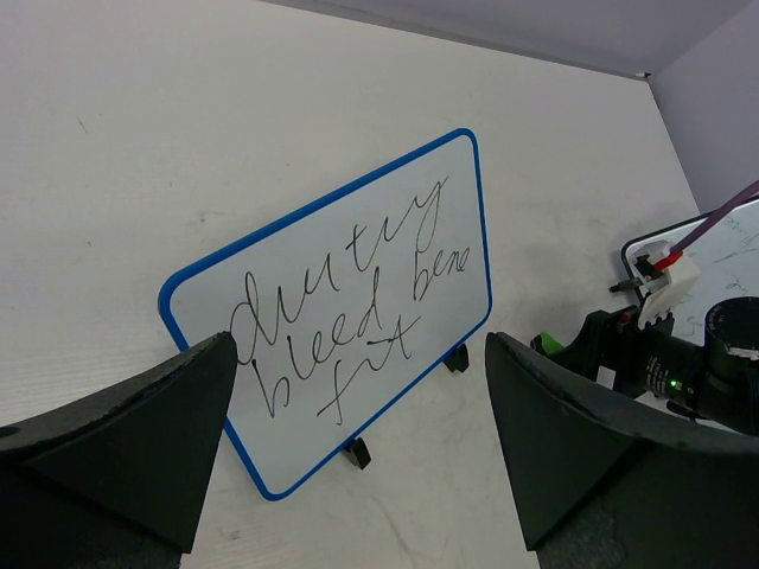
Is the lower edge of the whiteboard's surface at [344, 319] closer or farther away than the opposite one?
farther away

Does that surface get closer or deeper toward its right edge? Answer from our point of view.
deeper

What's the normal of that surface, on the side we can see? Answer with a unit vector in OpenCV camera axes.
[0.68, 0.25, -0.69]

